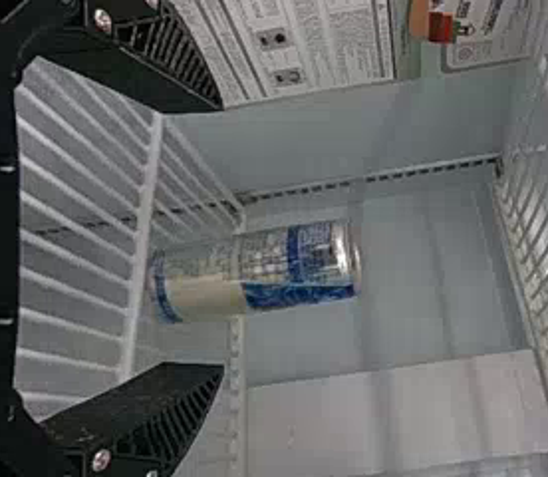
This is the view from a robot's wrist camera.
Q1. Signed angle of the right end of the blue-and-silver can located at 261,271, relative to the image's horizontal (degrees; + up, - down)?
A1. 9

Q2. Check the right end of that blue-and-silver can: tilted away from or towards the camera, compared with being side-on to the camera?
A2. towards the camera

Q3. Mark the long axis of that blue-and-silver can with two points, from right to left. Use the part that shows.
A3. 359,255 and 151,289

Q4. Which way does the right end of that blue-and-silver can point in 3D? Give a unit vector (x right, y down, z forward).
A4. (0.95, -0.16, -0.28)

